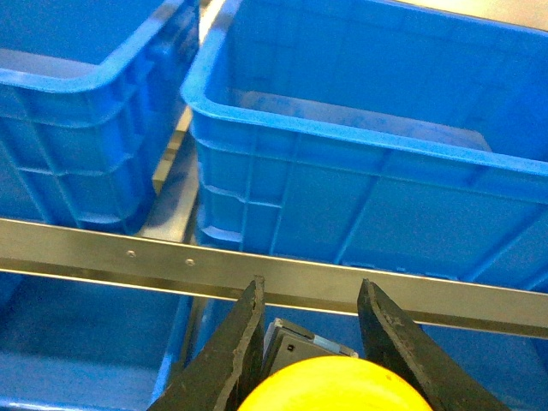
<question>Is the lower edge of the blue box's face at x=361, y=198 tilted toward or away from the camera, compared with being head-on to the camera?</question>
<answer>Away from the camera</answer>
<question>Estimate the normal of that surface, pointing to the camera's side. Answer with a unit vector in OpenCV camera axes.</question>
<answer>(-0.07, 0.75, -0.66)</answer>
